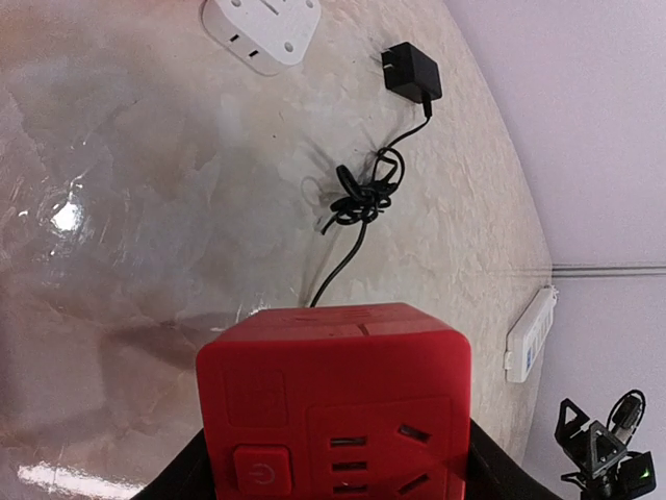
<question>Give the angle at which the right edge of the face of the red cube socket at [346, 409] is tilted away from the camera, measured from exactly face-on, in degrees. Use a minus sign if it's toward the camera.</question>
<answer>4</answer>
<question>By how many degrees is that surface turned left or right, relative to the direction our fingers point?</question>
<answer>right by 3°</answer>
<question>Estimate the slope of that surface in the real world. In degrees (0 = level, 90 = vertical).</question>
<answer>46°</answer>
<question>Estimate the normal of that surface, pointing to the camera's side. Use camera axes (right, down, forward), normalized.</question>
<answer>x=0.04, y=-0.08, z=-1.00</answer>
